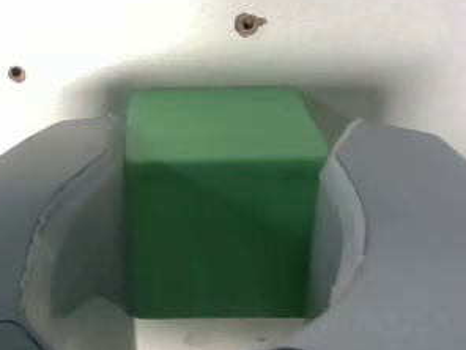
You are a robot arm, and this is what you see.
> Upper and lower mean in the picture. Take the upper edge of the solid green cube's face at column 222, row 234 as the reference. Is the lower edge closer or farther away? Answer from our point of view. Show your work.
Normal (right, down, forward): [0.09, 0.31, -0.95]
Result: Farther away.
